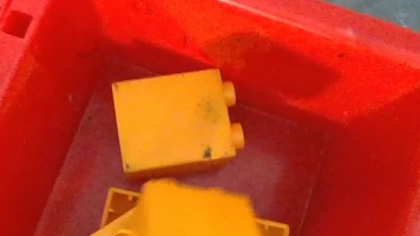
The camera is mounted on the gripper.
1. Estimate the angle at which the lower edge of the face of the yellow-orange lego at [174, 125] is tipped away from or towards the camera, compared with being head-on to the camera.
towards the camera by 12°
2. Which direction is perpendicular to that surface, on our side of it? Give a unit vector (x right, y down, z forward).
x=0.14, y=-0.22, z=-0.96
